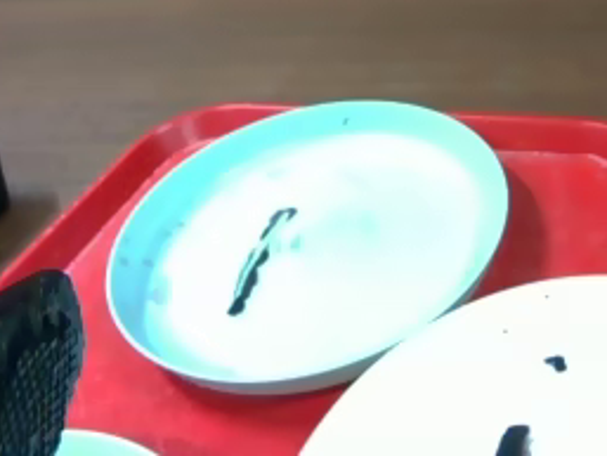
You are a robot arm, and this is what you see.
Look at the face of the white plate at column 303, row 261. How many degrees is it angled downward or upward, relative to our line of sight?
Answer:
Upward by 47 degrees.
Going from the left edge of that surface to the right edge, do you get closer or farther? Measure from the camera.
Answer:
Closer.
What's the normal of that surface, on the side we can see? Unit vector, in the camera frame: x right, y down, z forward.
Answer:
x=-0.24, y=-0.73, z=-0.64
